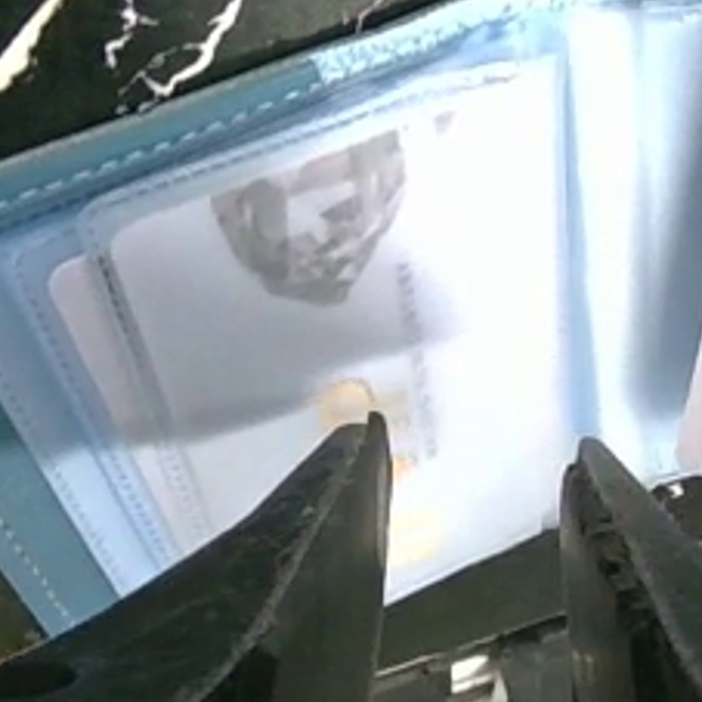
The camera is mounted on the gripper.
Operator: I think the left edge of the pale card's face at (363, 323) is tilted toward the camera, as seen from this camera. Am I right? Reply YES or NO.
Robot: YES
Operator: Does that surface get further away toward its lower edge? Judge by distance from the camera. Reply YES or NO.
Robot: YES
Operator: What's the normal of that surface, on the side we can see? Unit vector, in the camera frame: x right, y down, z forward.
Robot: (0.37, 0.62, -0.69)
